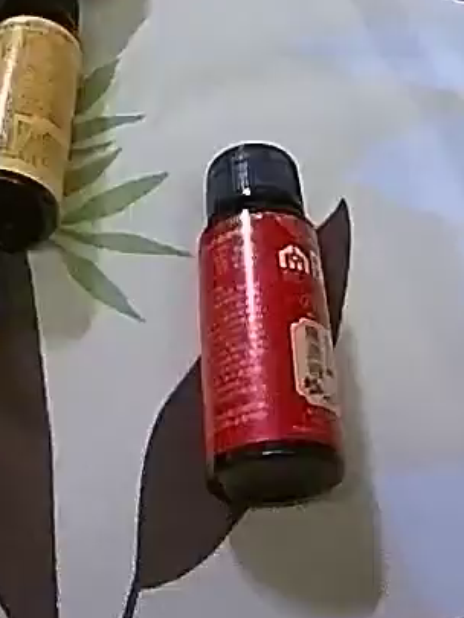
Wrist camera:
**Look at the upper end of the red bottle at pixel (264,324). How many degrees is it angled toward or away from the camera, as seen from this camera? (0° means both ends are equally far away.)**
Away from the camera by 32 degrees.

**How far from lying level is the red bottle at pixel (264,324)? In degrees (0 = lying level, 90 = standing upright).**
0 degrees.

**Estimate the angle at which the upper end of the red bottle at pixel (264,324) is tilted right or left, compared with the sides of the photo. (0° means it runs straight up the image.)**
Left by 5 degrees.

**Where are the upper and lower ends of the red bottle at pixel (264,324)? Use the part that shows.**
(248,143) and (277,503)

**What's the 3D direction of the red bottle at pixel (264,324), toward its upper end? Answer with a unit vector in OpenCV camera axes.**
(-0.05, -0.85, 0.53)

